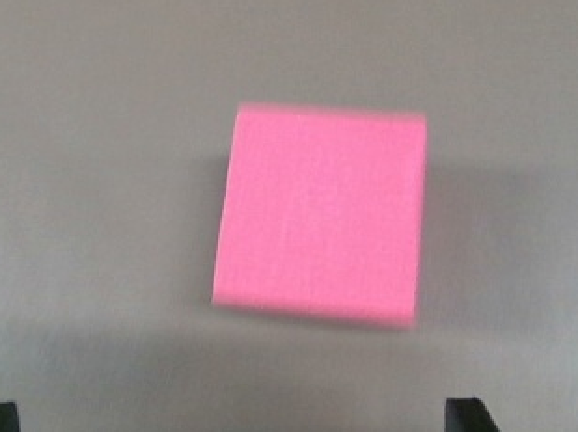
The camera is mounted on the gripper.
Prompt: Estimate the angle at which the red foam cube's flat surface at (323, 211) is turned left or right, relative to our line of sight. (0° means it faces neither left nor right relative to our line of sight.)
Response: Left by 8 degrees

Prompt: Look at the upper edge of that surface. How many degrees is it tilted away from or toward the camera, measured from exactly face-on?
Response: Away by 11 degrees

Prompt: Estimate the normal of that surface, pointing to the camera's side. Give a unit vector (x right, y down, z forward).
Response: x=-0.18, y=-0.19, z=-0.97

